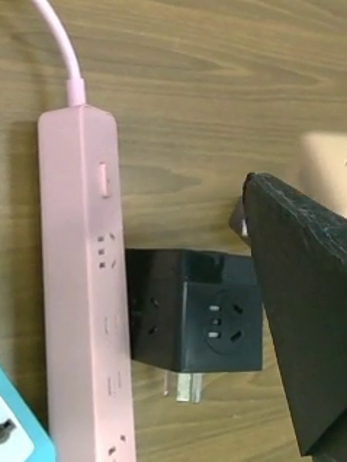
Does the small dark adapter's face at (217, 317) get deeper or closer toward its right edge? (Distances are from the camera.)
Deeper
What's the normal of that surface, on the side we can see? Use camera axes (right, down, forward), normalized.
[0.63, -0.01, -0.78]
